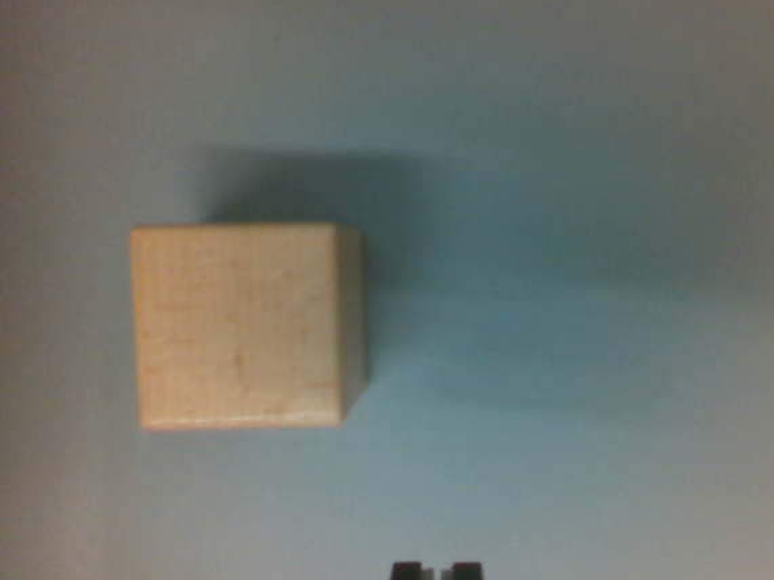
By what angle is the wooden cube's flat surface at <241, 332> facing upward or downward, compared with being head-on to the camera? Down by 5 deg.
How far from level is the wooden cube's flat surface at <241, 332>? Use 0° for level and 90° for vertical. 0 deg.
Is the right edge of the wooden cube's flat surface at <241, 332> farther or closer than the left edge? Closer.
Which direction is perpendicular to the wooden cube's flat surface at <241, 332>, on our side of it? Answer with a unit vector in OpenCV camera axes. (-0.08, 0.03, -1.00)
